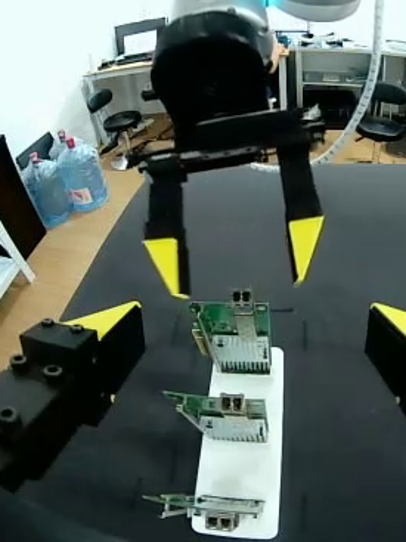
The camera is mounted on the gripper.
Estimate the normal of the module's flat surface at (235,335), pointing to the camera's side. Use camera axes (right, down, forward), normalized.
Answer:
x=-0.21, y=0.71, z=-0.67
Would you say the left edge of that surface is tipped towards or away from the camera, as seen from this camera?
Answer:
Away
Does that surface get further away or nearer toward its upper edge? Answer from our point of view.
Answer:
Nearer
